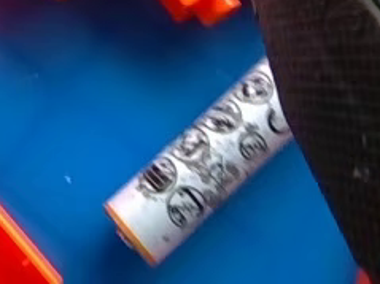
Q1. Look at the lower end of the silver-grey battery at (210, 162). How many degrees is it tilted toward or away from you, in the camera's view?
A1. 9 deg toward

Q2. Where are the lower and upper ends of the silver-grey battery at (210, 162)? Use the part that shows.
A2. (128, 244) and (290, 80)

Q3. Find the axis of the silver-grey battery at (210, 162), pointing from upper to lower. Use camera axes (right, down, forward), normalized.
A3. x=-0.70, y=0.70, z=-0.16

